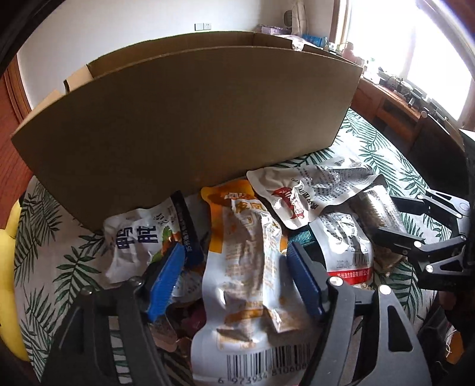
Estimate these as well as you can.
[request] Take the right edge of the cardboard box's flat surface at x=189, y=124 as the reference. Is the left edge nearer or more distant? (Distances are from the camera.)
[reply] nearer
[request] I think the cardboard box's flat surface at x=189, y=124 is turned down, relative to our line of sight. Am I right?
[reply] yes
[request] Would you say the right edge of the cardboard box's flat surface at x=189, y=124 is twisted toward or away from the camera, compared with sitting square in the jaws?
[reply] away from the camera
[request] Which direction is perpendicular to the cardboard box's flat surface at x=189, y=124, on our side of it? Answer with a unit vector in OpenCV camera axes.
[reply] (0.44, 0.76, -0.48)
